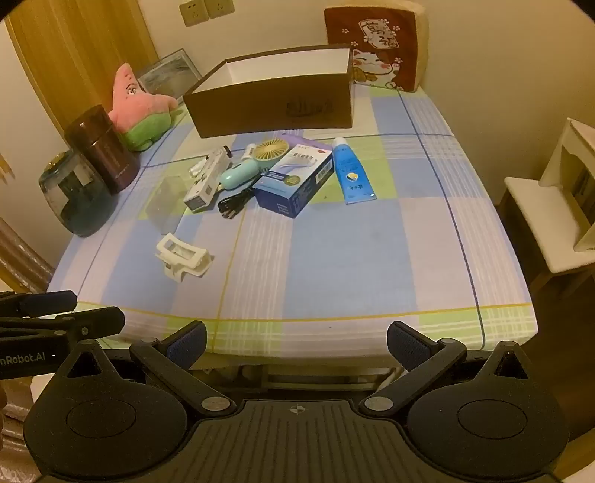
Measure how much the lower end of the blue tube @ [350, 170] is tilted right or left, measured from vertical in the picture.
20 degrees right
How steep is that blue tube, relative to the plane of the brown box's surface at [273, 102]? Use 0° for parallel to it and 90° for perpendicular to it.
69 degrees
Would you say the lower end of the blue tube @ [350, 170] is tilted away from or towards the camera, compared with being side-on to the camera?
towards
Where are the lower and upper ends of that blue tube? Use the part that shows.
[362, 203] and [337, 137]
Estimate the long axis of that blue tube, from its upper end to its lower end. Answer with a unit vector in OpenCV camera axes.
[0.17, 0.88, -0.45]
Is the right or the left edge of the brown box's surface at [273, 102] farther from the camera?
left
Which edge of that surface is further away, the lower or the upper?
lower
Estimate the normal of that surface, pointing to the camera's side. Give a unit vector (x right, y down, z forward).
[-0.18, 0.82, -0.54]
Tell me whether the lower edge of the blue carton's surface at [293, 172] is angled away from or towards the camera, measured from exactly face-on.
towards
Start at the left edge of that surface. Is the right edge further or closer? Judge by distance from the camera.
closer
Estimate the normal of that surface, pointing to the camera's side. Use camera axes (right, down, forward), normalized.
[-0.15, -0.62, -0.77]
